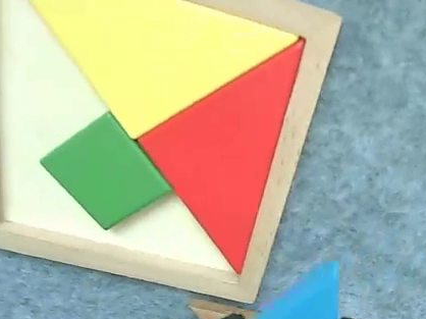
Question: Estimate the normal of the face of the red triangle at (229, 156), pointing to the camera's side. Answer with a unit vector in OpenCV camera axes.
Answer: (-0.13, 0.36, -0.92)

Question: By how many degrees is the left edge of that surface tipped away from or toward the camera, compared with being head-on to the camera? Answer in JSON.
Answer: {"direction": "away", "degrees": 6}

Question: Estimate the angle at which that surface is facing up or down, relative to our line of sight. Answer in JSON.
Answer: {"direction": "down", "degrees": 21}

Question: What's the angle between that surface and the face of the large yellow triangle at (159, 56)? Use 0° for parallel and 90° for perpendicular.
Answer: 2°

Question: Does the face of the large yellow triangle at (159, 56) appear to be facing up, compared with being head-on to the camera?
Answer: no

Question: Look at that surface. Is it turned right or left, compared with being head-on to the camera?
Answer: left

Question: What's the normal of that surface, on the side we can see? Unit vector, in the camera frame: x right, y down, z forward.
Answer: (-0.15, 0.33, -0.93)

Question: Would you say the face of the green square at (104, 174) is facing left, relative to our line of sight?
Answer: yes

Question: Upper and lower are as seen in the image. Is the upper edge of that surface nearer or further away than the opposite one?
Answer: nearer

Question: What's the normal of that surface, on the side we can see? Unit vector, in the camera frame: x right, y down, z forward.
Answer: (-0.17, 0.35, -0.92)

